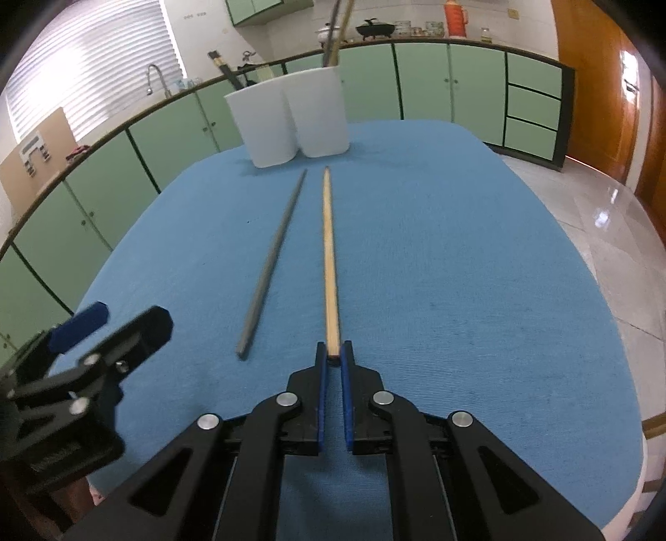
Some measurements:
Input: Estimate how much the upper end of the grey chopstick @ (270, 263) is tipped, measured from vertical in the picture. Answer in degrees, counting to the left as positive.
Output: -19
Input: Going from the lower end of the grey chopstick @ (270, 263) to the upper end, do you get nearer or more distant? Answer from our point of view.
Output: More distant.
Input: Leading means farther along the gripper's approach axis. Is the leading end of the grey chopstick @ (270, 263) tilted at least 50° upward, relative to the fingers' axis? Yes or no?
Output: No.
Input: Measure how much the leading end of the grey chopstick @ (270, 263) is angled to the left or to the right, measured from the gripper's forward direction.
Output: 5° right.
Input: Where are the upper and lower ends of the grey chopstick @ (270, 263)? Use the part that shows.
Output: (306, 169) and (241, 359)
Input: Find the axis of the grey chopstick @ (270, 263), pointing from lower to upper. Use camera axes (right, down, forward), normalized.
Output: (0.08, -0.72, 0.69)
